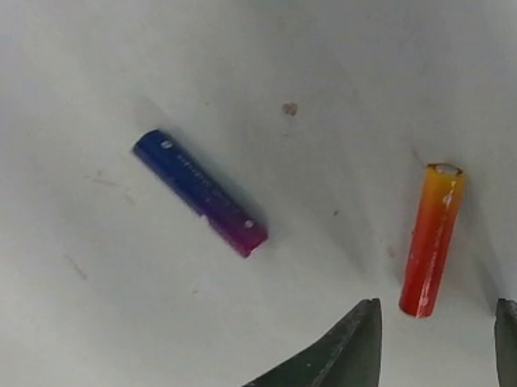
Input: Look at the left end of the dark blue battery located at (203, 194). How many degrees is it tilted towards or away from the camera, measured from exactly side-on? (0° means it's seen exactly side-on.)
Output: away from the camera by 12 degrees
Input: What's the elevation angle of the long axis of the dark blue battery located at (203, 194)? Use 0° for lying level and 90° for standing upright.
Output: 0 degrees
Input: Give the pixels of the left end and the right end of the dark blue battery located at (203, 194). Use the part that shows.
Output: (142, 137) and (258, 247)
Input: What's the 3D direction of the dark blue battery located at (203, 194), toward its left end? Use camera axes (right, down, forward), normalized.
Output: x=-0.70, y=-0.70, z=0.14
